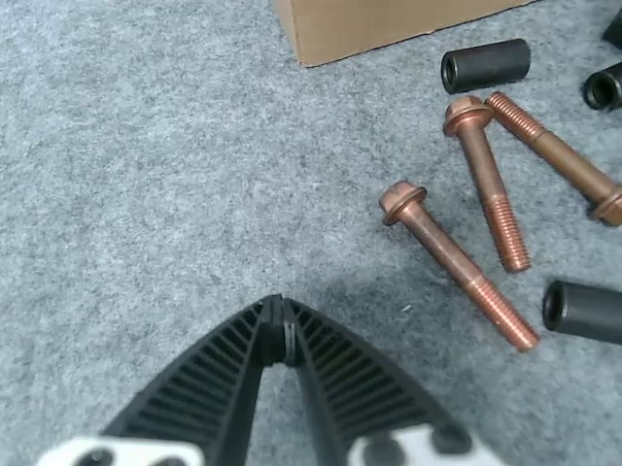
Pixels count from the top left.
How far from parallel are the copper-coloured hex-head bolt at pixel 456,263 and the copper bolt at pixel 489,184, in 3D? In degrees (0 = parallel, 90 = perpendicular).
27°
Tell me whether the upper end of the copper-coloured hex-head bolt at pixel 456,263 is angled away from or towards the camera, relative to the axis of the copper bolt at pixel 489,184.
Towards
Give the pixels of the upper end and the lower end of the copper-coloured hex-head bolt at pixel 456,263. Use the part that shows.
390,187 and 531,349
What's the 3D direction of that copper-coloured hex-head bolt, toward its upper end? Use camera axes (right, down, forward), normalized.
(-0.58, -0.76, 0.30)
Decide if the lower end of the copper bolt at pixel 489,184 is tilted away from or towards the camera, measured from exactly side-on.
Towards
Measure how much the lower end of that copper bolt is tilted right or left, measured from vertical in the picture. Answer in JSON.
{"direction": "right", "degrees": 19}
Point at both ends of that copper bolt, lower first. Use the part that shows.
518,271 and 460,97
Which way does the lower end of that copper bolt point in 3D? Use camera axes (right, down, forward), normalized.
(0.15, 0.92, -0.36)
